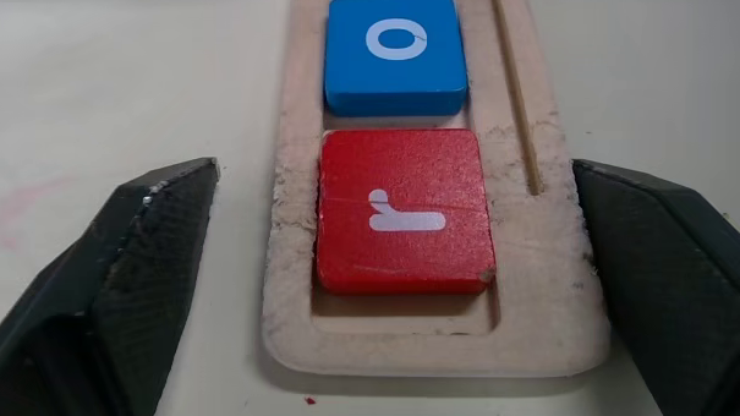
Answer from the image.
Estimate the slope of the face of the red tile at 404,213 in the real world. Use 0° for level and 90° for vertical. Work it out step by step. Normal (right, down, forward): x=-0.01, y=-0.42, z=-0.91
Up: x=-0.02, y=-0.43, z=-0.90
Result: 1°
